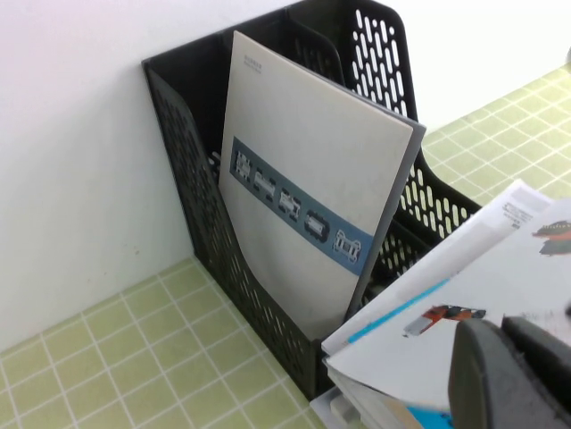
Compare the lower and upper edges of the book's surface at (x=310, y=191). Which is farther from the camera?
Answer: lower
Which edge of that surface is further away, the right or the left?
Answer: left
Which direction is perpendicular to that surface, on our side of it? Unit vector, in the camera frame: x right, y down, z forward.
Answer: (-0.76, 0.25, -0.61)
